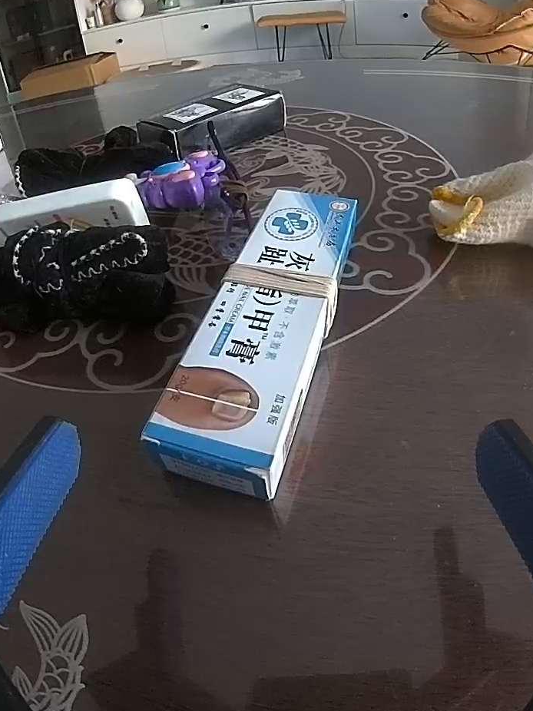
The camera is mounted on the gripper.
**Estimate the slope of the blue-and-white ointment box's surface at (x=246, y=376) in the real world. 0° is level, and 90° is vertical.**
8°

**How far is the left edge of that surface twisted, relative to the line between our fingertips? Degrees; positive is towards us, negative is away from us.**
-2

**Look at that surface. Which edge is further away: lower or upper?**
the upper edge

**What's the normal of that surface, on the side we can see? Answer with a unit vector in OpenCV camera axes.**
(-0.05, -0.58, -0.81)

